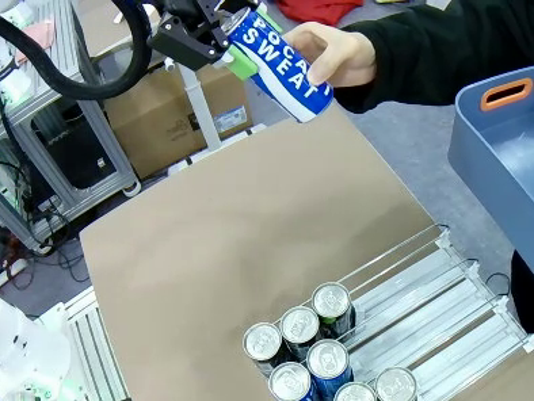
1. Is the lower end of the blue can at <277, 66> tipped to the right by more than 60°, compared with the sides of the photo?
no
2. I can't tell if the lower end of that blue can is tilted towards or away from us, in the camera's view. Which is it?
away
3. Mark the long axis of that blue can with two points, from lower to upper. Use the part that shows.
<314, 117> and <240, 15>
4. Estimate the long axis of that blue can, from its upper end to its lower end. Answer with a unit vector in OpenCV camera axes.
[0.58, 0.63, 0.52]
